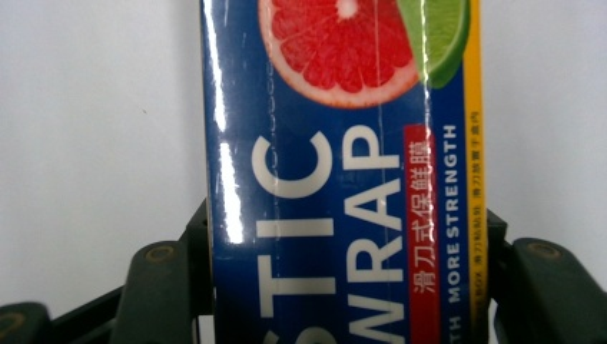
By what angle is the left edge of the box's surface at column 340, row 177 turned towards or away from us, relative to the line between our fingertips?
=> away from us by 2°
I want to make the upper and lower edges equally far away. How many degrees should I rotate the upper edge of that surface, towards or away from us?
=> turn it away from us by 3°
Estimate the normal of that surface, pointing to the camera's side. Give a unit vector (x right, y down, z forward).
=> x=-0.03, y=0.04, z=-1.00
